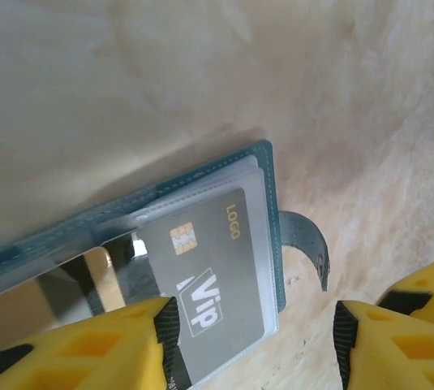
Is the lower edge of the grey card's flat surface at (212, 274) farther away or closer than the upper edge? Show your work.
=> Normal (right, down, forward): (0.58, 0.28, -0.77)
Result: Farther away.
